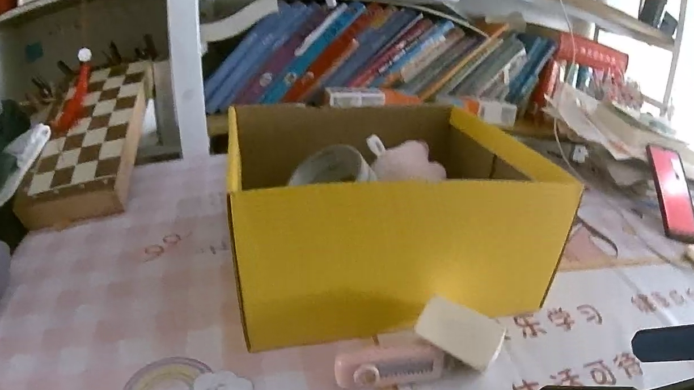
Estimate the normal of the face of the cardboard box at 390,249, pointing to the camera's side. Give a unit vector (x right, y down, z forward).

[0.24, 0.43, -0.87]

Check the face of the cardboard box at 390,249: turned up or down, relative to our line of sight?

down

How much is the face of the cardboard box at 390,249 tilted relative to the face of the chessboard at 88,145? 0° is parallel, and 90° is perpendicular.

66 deg

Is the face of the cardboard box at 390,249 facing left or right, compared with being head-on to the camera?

right

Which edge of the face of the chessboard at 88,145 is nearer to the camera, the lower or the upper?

lower

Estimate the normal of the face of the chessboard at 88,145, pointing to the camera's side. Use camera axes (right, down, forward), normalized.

[0.13, -0.64, -0.76]

